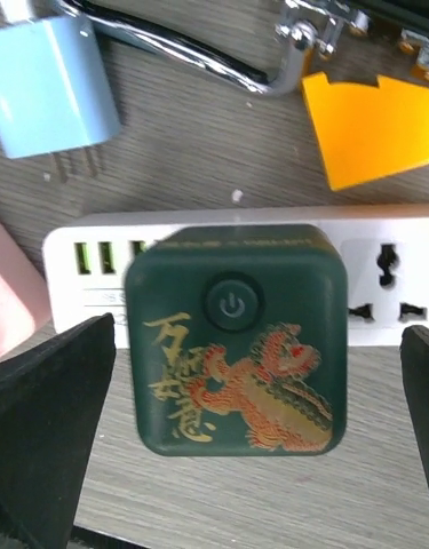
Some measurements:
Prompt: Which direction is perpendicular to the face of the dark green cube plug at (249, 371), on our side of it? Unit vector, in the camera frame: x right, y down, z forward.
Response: (-0.13, 0.19, -0.97)

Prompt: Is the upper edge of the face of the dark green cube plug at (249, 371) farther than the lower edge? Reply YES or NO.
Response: NO

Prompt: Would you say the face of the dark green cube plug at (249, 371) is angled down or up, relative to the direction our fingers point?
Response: Up.

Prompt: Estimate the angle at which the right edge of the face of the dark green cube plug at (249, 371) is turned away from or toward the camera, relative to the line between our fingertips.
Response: 2 degrees toward.

